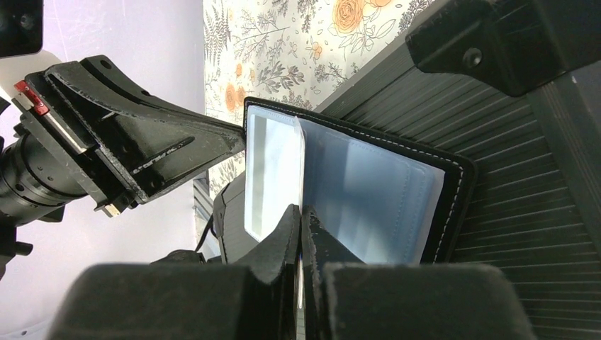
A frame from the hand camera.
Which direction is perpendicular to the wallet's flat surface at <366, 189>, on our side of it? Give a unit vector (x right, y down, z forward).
(-0.81, 0.10, -0.58)
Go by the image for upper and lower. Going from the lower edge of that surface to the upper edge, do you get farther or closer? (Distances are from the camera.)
Closer
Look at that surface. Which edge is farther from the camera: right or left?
Left
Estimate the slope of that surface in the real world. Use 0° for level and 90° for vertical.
4°
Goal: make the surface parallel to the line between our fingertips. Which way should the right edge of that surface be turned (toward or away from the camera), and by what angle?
Turn it away from the camera by 53°
